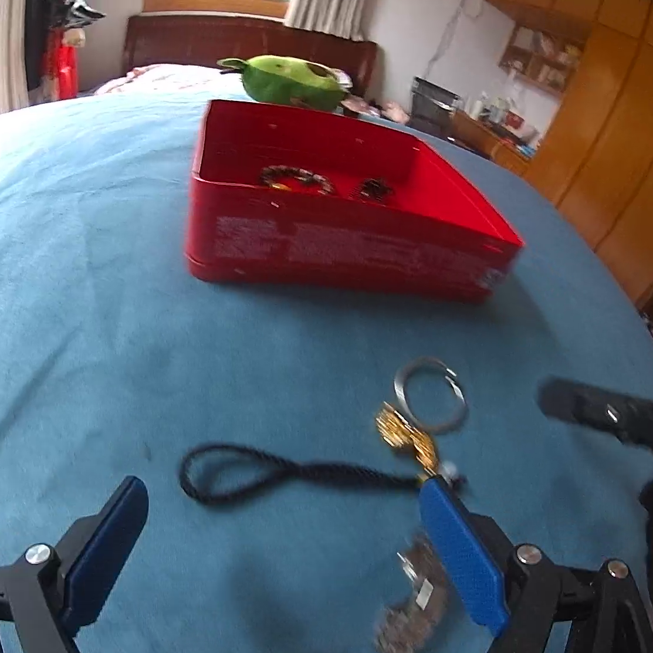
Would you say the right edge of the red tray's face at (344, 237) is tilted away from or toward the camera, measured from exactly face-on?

Away from the camera

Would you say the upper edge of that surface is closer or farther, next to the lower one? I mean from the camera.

Closer

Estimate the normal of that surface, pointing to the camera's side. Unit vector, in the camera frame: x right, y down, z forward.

x=0.21, y=0.73, z=-0.65

